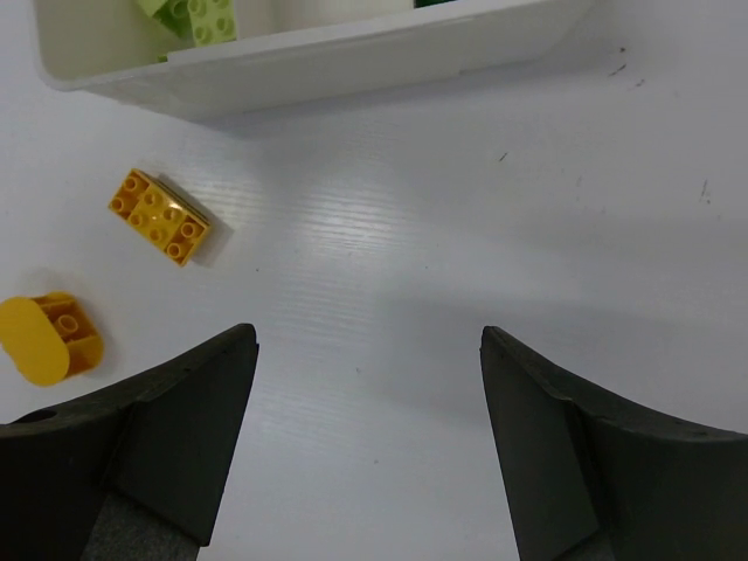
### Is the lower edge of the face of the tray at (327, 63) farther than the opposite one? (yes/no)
yes

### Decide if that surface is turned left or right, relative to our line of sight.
right

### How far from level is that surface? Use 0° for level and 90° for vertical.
85°

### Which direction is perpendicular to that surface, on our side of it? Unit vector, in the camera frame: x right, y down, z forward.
[0.13, 0.98, 0.15]

